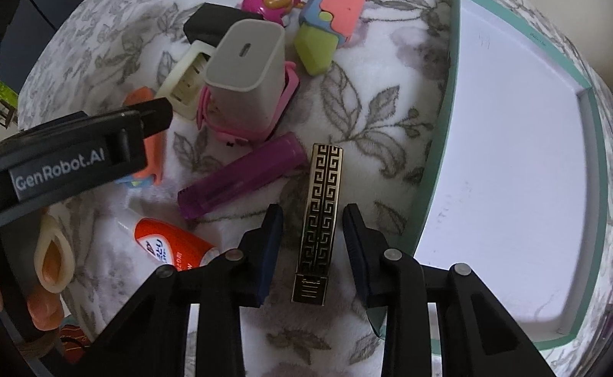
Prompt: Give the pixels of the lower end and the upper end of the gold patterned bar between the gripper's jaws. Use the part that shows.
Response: 308,304 and 327,144

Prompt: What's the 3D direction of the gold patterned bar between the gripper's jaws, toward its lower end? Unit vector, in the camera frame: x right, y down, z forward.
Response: [-0.13, 0.98, -0.16]

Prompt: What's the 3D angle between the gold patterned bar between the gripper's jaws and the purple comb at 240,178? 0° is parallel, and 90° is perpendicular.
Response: 54°.

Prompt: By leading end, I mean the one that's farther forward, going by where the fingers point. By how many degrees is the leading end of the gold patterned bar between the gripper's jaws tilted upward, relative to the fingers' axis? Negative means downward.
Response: 56

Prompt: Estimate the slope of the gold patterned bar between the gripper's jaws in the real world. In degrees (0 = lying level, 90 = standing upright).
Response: 0°.

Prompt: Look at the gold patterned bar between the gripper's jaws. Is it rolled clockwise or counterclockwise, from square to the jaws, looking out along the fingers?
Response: CW.

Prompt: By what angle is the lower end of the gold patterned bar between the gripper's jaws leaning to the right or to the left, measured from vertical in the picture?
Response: Left by 7°.

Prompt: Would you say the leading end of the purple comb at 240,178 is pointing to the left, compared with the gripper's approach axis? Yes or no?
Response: No.

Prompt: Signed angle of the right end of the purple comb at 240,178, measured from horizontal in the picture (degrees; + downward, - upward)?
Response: -28

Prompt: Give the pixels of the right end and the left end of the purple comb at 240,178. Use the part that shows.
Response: 301,145 and 179,211

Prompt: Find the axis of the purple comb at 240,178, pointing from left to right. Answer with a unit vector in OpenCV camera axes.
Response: [0.88, -0.48, 0.04]

